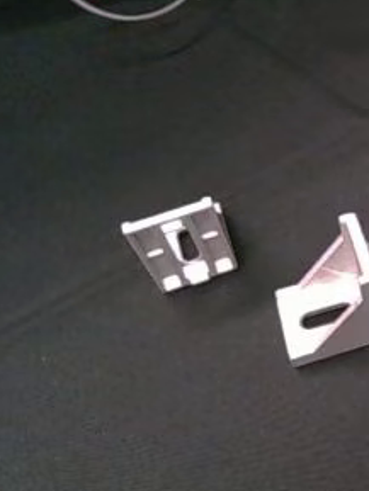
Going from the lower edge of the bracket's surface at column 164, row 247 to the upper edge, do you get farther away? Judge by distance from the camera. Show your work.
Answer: Normal (right, down, forward): x=0.19, y=0.67, z=-0.71
Result: No
